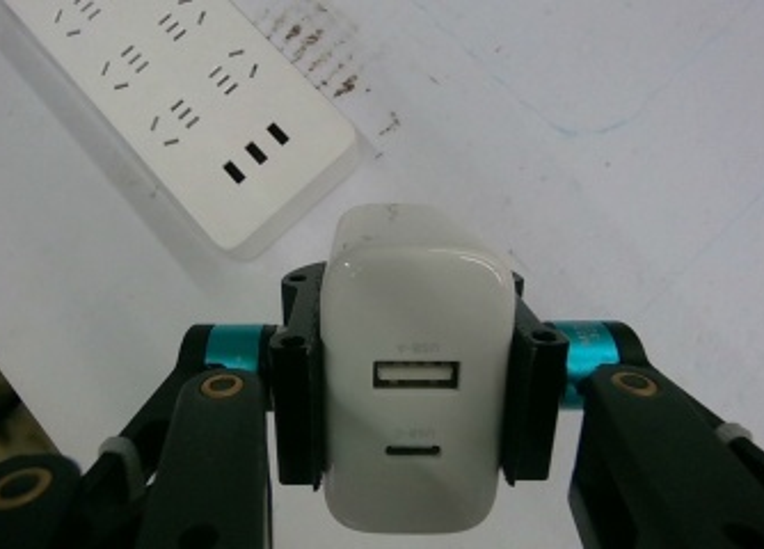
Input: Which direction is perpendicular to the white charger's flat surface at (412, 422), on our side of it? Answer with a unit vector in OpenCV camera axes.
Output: (0.05, 0.26, -0.97)
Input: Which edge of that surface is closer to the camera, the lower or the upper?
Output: upper
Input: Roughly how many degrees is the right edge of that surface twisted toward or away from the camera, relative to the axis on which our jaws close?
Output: 2 degrees toward
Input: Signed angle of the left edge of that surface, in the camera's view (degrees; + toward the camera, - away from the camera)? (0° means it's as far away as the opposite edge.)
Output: 7
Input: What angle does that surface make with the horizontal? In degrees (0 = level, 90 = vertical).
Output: 24 degrees
